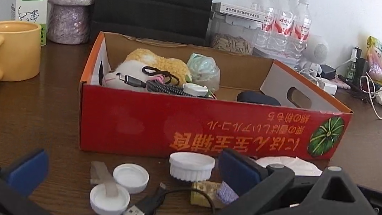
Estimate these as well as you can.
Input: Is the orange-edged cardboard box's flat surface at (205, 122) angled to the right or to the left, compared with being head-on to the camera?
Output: right
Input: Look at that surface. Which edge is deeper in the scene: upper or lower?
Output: the lower edge
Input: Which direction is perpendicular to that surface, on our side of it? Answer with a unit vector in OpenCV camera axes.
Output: x=0.22, y=0.50, z=-0.84
